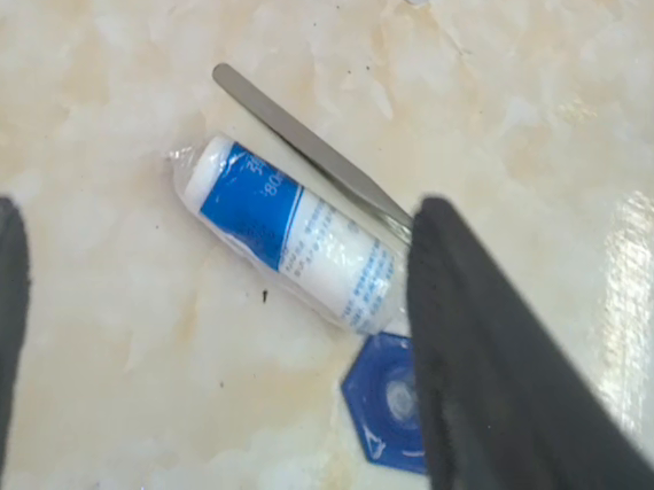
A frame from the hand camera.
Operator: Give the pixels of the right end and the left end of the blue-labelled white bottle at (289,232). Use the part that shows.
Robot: (407,321) and (183,151)
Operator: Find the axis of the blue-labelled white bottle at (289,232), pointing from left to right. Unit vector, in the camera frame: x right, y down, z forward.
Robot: (0.86, 0.52, 0.04)
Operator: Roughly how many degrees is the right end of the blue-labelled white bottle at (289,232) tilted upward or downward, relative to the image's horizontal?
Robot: Down by 37°
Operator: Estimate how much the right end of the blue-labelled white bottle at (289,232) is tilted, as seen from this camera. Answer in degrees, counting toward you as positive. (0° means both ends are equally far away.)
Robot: 0
